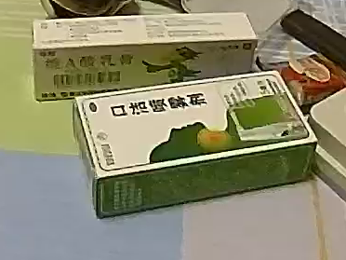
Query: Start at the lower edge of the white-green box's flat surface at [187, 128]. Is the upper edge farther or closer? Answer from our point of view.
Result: farther
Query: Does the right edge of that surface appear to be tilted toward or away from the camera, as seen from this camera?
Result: away from the camera
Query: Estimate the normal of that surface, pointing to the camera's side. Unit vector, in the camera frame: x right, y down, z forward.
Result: (0.09, -0.67, -0.73)
